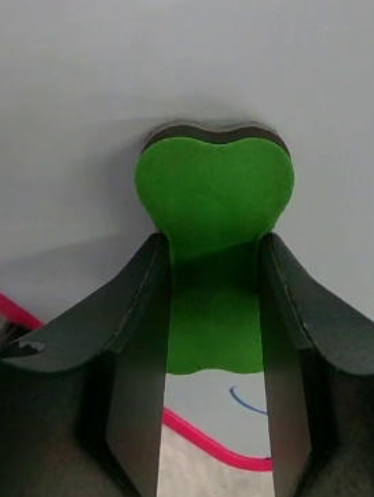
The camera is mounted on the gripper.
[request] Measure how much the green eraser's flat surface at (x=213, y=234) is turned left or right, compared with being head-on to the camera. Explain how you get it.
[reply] Normal (right, down, forward): [-0.06, 0.42, -0.90]
Result: 1 deg left
